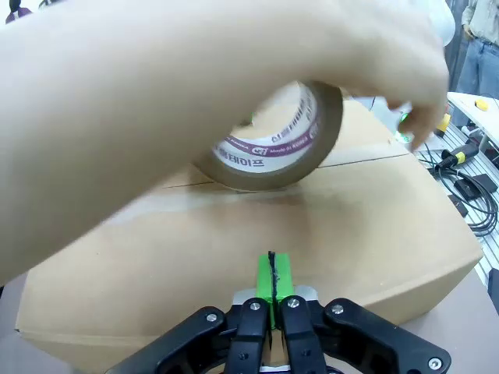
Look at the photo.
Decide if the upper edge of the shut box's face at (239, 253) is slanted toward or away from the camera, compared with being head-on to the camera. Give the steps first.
Normal (right, down, forward): x=-0.02, y=-0.71, z=-0.70
Result: Away.
